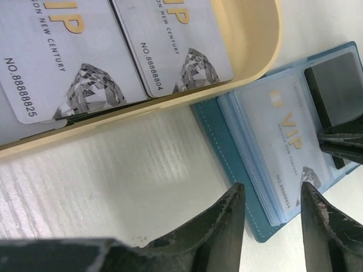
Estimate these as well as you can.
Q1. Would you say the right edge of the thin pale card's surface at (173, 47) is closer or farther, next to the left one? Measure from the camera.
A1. farther

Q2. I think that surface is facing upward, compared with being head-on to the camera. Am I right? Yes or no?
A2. yes

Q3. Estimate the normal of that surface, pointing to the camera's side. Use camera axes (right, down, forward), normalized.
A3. x=0.34, y=-0.10, z=-0.93

